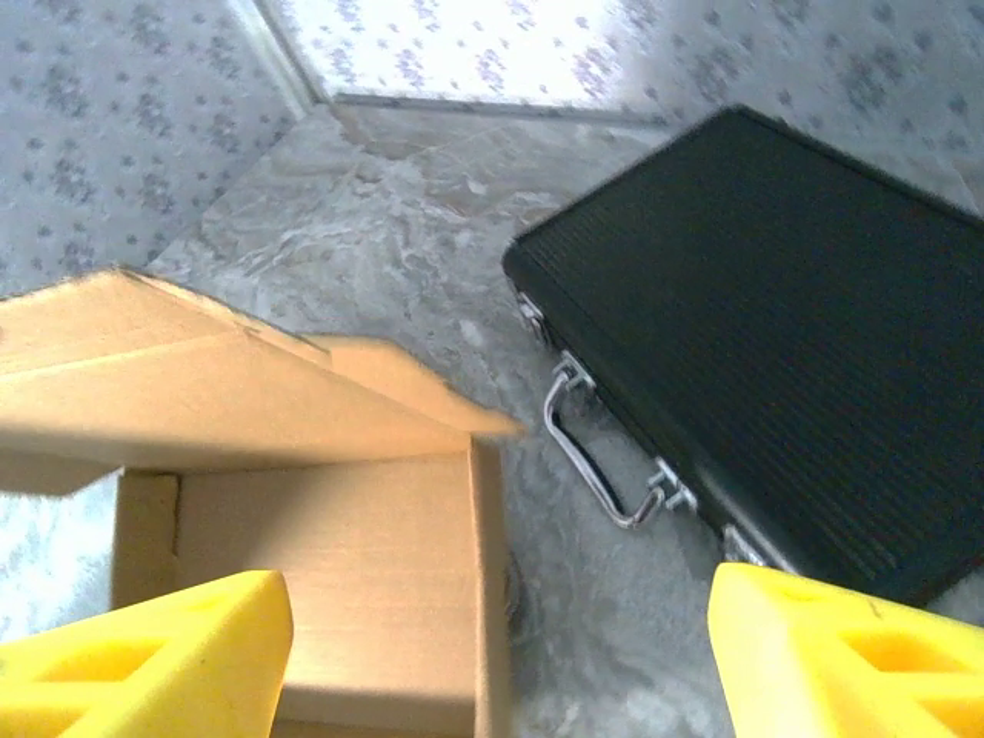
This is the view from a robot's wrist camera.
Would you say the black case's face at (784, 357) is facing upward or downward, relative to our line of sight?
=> Up
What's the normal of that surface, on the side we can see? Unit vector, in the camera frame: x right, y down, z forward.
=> (-0.31, -0.56, -0.76)
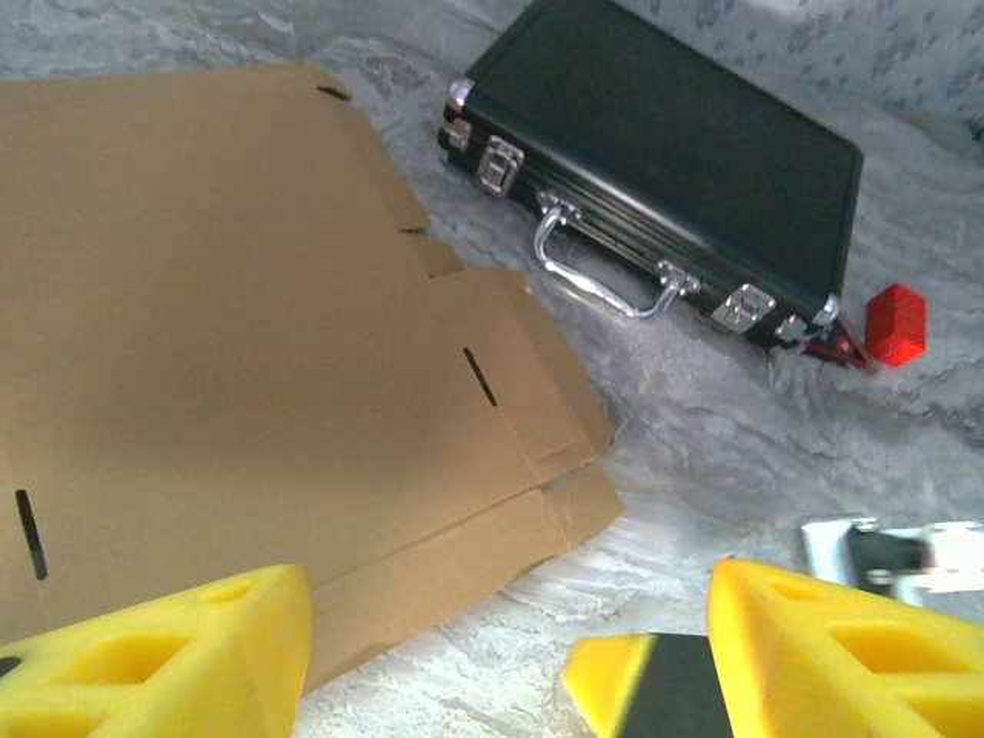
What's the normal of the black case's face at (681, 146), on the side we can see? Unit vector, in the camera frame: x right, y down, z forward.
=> (0.27, -0.44, -0.86)
